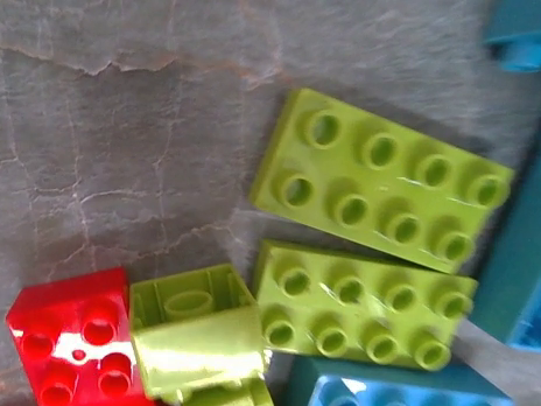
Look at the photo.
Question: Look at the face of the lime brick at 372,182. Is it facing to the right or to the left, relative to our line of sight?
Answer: right

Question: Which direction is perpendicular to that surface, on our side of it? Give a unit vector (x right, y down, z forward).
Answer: x=0.28, y=0.21, z=-0.94

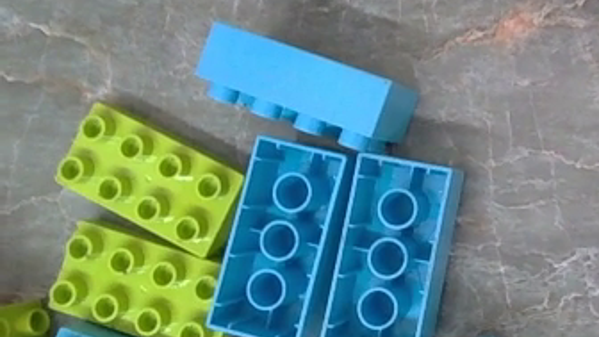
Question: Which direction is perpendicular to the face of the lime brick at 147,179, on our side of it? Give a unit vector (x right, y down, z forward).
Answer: x=-0.42, y=-0.04, z=-0.91

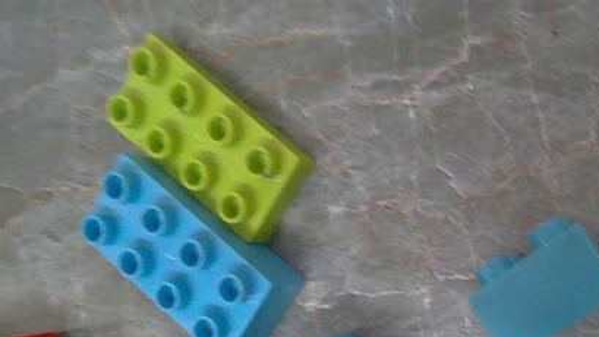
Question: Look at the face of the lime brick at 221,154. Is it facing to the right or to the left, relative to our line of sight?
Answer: left

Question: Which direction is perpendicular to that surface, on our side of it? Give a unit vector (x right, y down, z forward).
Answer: x=-0.51, y=-0.10, z=-0.86

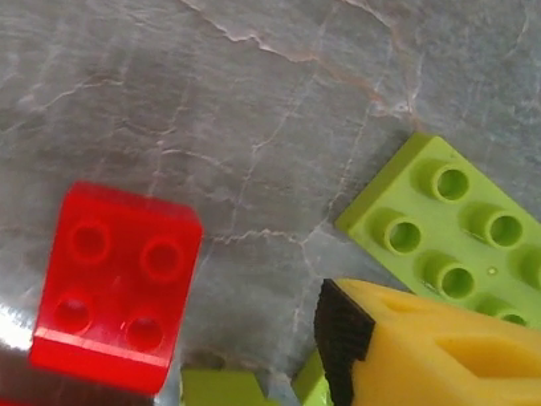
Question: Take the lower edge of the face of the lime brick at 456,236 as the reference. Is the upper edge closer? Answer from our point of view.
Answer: yes

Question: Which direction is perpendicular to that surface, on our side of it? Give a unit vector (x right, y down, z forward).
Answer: x=0.25, y=0.22, z=-0.94

